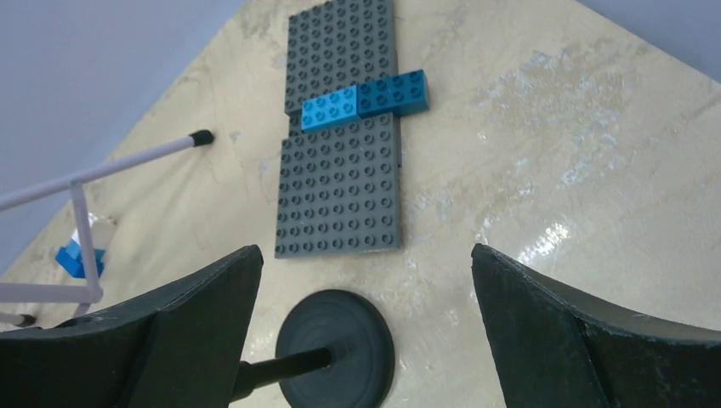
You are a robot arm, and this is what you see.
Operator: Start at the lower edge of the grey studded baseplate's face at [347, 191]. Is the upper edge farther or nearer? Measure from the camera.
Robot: Farther
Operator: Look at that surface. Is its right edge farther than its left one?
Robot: No
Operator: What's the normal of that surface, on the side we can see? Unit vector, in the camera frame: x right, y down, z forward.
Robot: x=-0.46, y=-0.26, z=-0.85
